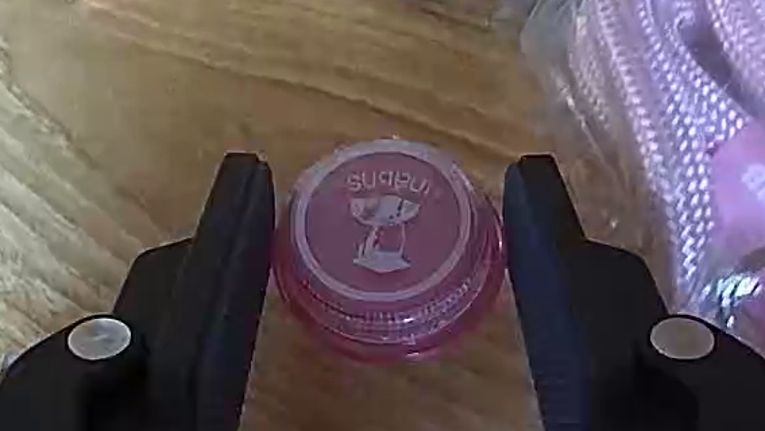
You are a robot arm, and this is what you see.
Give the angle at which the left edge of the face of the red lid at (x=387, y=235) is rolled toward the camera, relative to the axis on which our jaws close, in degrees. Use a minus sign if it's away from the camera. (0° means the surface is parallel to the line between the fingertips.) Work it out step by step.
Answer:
Normal (right, down, forward): x=-0.08, y=-0.41, z=-0.91
Line between the fingertips: x=1.00, y=0.00, z=0.01
Result: -5
